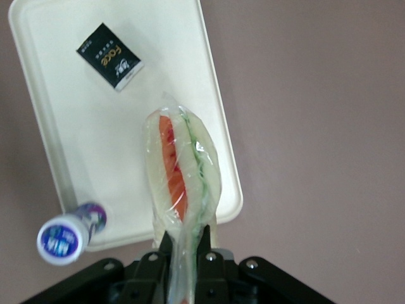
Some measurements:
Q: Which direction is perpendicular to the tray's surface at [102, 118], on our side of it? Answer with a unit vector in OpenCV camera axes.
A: x=0.00, y=0.08, z=-1.00
